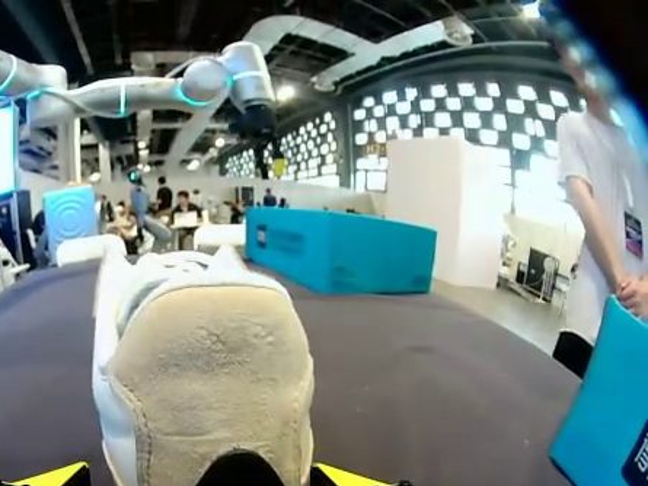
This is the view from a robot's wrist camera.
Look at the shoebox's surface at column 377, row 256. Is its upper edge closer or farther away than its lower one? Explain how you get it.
Normal (right, down, forward): (0.56, 0.16, -0.81)
Result: closer
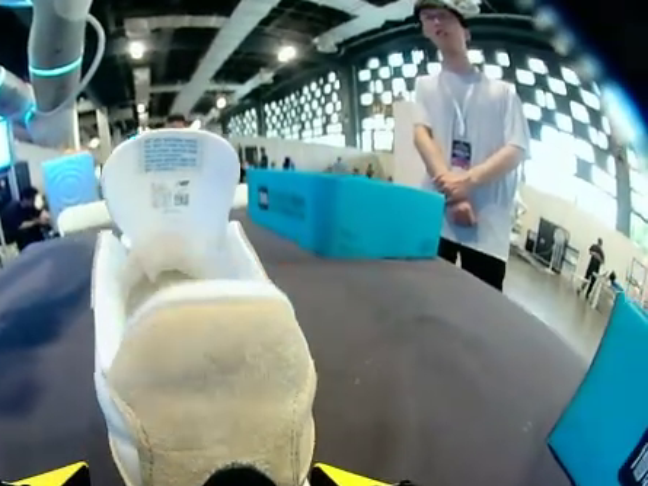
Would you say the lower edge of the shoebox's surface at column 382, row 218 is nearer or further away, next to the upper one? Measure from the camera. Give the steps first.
Normal (right, down, forward): (0.53, 0.27, -0.80)
Result: further away
